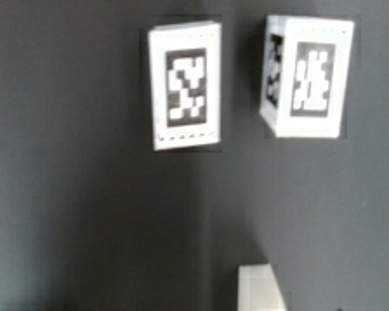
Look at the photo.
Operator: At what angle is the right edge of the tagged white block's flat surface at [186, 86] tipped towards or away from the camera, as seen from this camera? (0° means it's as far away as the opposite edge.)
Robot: Away by 2 degrees
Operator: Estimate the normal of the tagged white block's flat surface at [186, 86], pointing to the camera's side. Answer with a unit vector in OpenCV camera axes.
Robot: [0.06, 0.26, -0.96]
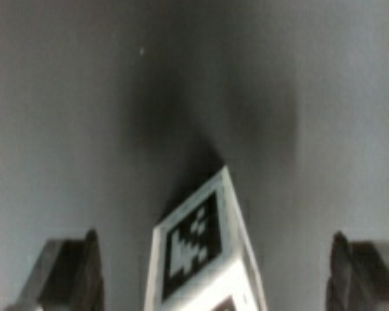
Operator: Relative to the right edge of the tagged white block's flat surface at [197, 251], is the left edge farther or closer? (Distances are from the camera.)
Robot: Farther
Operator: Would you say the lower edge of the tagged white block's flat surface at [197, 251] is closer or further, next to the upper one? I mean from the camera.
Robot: Closer
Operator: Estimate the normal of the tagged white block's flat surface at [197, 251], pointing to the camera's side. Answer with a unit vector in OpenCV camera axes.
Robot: [-0.45, -0.80, -0.39]
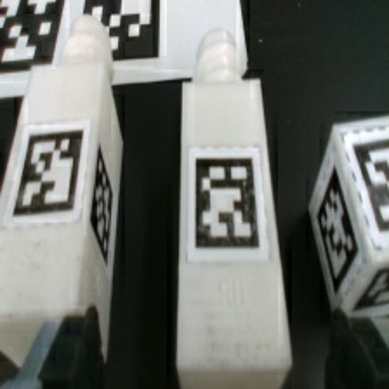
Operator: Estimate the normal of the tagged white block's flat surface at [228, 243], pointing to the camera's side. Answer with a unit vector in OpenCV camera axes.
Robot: [-0.03, -0.58, -0.82]
